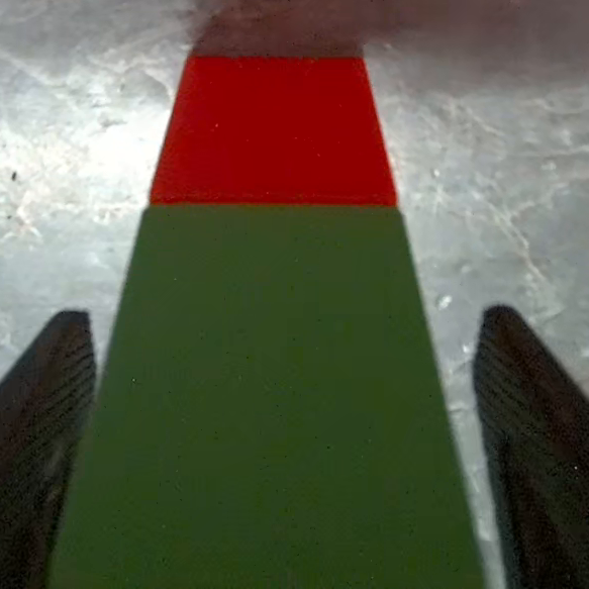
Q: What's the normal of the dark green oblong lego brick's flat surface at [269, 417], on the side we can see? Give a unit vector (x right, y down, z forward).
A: (0.03, -0.62, -0.79)
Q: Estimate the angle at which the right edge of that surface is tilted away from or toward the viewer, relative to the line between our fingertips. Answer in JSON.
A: {"direction": "away", "degrees": 1}
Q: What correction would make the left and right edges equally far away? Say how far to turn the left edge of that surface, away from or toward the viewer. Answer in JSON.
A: {"turn": "away", "degrees": 1}
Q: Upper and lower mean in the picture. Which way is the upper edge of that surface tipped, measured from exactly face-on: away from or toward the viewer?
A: away
